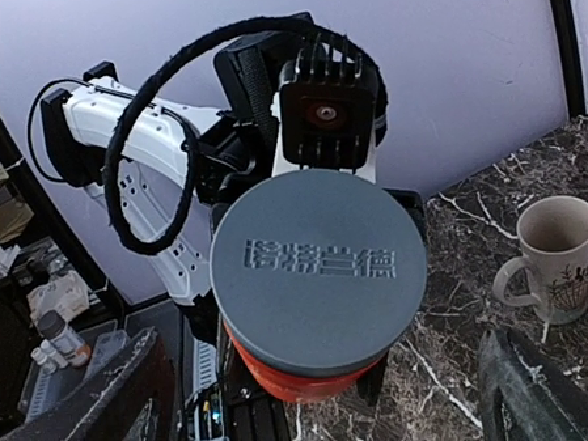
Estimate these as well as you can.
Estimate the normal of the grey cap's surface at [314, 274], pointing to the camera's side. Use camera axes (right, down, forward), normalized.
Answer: [0.00, -0.42, -0.91]
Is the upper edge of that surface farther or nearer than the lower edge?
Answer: Farther
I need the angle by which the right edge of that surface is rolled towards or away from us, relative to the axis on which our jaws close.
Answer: 4° away
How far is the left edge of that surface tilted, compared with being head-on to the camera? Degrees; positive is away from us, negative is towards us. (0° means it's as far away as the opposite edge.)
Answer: -2
